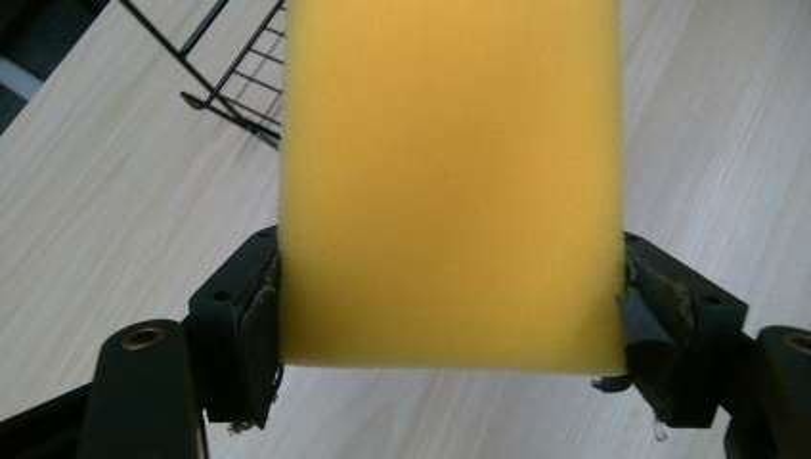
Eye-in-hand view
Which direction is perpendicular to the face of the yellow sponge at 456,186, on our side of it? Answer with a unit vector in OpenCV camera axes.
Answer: [-0.03, -0.05, -1.00]
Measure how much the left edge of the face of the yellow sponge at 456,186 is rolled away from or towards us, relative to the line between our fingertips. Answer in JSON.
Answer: {"direction": "away", "degrees": 2}
